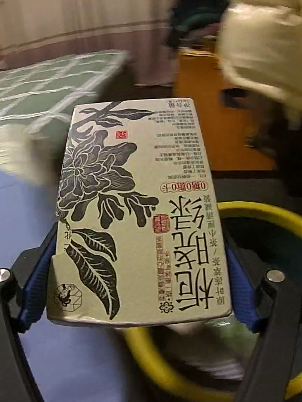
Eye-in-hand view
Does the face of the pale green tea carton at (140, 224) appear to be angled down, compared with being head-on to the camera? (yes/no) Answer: no
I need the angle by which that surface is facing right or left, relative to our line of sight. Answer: 2 degrees left
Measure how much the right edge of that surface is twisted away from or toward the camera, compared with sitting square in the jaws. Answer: 3 degrees toward
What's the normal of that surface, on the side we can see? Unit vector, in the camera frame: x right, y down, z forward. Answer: [0.00, -0.43, -0.90]
